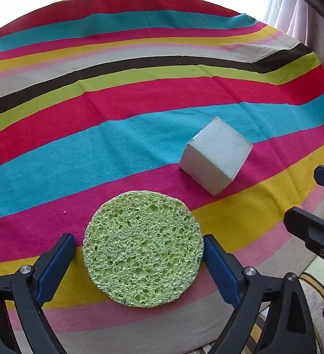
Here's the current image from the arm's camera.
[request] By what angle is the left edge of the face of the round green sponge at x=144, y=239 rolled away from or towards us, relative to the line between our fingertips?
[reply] 0°
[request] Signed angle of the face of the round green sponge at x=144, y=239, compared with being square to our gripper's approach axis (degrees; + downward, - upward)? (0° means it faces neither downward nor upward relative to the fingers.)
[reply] -37
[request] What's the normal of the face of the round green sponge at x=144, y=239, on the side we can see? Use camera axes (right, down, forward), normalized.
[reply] (0.15, -0.43, -0.89)
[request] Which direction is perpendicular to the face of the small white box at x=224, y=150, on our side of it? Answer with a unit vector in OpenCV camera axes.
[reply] (0.12, -0.40, -0.91)
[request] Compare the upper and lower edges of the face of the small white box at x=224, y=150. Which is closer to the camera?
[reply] the lower edge
